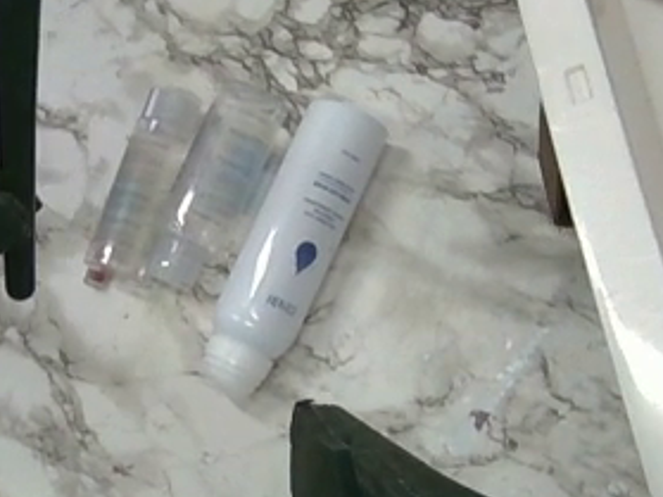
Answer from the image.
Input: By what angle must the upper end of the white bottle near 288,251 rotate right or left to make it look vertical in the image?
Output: Turn it left by 24 deg
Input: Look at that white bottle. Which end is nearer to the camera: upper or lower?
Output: Lower
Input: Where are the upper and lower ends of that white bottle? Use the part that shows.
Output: 353,105 and 224,392
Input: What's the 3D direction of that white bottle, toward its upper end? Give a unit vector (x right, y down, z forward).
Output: [0.39, -0.91, 0.16]
